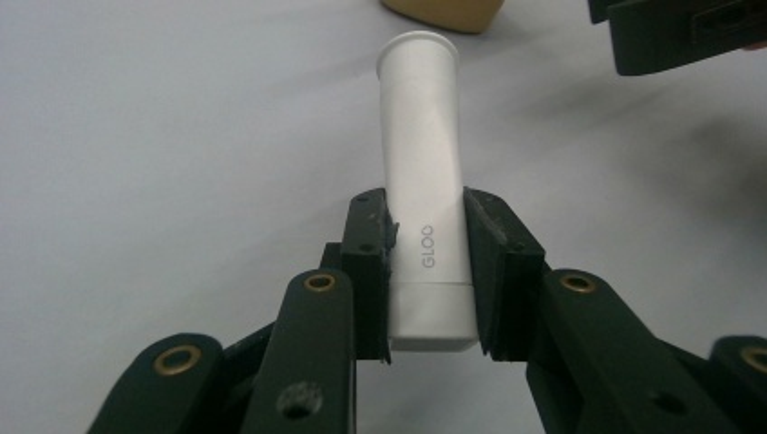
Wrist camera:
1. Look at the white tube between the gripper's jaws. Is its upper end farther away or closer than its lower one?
farther away
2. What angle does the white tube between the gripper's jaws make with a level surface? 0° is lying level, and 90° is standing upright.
14 degrees
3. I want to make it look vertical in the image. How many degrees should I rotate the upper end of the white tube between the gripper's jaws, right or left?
turn it right by 5 degrees
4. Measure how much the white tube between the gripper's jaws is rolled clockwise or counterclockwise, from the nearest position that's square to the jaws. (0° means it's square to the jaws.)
counterclockwise by 3 degrees
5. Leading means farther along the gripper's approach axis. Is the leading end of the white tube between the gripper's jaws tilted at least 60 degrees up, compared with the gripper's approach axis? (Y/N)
N
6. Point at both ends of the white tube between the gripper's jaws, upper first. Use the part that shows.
(411,32) and (438,350)
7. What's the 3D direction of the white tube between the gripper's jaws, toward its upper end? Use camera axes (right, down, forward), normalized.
(-0.04, -0.93, 0.35)
